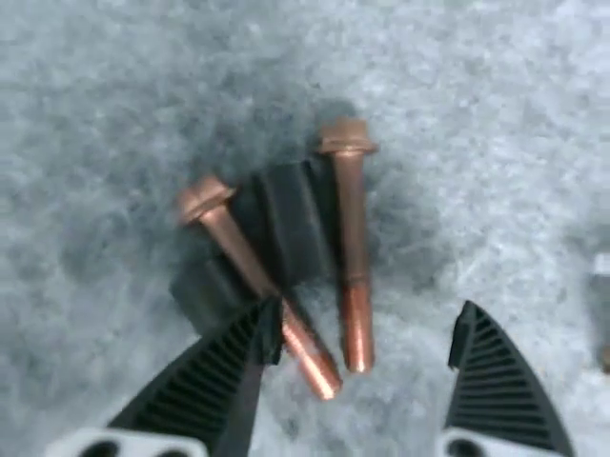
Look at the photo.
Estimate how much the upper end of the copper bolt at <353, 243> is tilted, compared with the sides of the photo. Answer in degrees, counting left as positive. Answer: 3
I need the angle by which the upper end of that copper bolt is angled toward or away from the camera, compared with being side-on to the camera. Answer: 6° toward the camera
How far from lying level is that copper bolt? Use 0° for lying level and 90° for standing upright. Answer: 7°
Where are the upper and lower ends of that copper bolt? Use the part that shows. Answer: <346, 118> and <361, 371>
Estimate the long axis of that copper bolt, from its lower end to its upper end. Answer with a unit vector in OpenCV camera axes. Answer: [-0.06, -1.00, -0.06]
